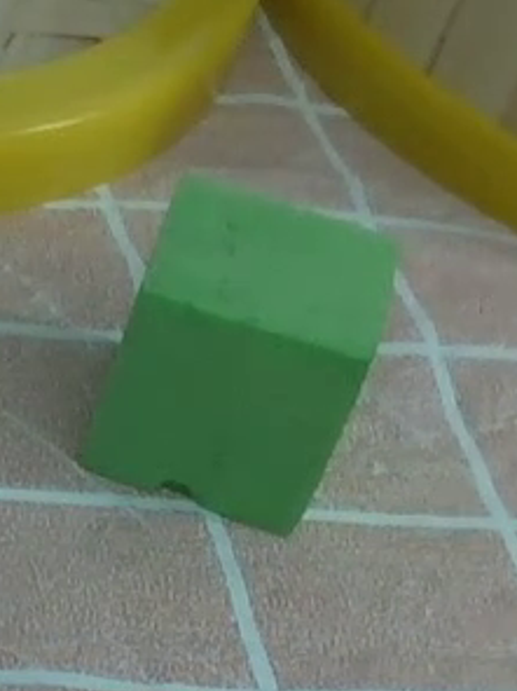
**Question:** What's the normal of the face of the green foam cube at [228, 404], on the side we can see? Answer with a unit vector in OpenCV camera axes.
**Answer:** x=-0.11, y=0.52, z=-0.84

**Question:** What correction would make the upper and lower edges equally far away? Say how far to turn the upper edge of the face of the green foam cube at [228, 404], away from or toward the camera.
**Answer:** turn it 33° away from the camera

